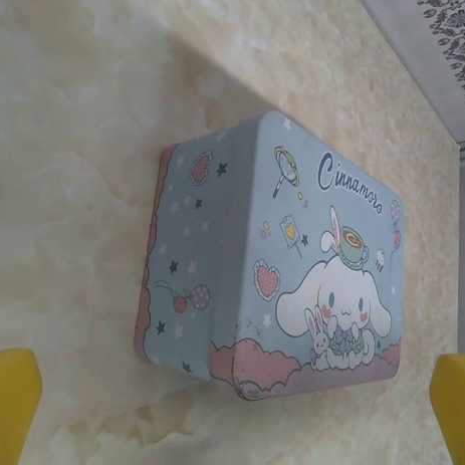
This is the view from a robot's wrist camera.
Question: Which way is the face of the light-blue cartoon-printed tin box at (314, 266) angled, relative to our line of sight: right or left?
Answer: Right

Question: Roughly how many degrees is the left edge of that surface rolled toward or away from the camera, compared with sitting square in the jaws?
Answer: Toward the camera by 47 deg

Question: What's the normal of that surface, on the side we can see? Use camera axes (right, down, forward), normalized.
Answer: [0.72, -0.04, -0.69]

